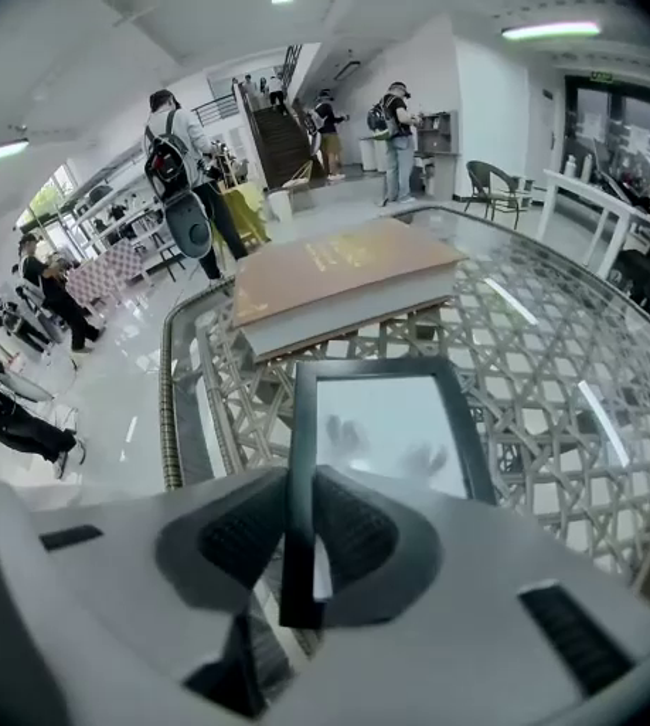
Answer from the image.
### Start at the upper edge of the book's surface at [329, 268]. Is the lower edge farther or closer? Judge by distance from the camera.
closer

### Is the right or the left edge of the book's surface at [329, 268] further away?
left

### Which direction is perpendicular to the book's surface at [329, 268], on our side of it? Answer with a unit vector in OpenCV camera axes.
(-0.14, -0.59, -0.79)

